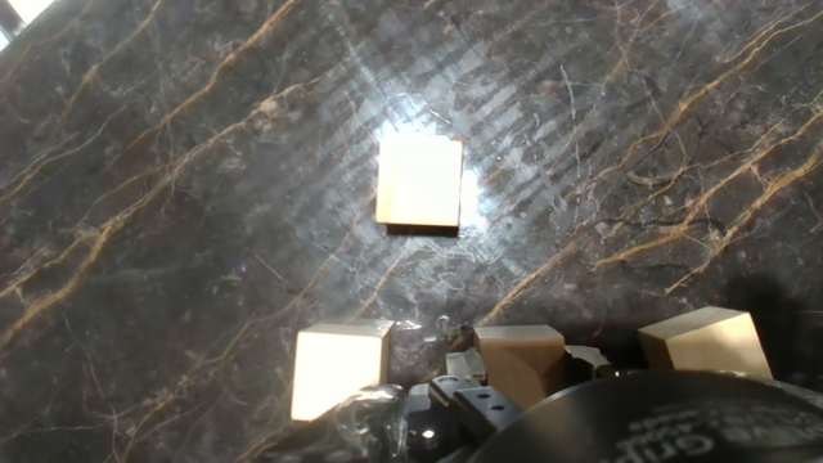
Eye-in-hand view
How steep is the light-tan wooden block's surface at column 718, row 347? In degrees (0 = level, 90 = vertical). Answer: 3°
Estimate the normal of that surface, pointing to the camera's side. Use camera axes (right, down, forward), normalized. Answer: [-0.06, -0.09, -0.99]
